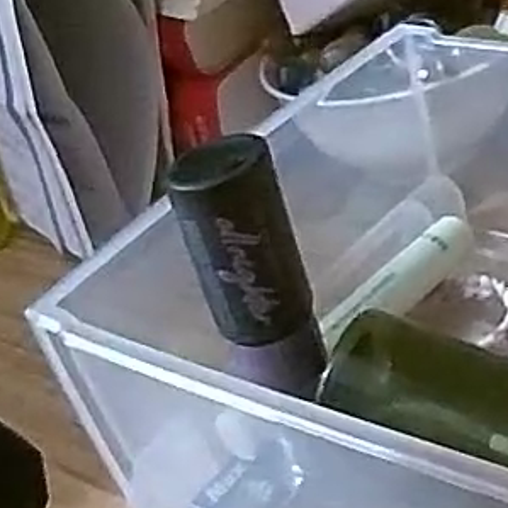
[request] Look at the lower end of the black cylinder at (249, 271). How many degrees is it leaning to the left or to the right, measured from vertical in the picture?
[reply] 19° to the right
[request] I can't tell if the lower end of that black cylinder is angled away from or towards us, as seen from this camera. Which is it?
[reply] away from us
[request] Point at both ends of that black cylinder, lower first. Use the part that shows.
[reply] (296, 398) and (206, 143)
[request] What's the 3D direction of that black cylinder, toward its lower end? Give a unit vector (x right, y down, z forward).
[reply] (0.30, 0.83, 0.46)
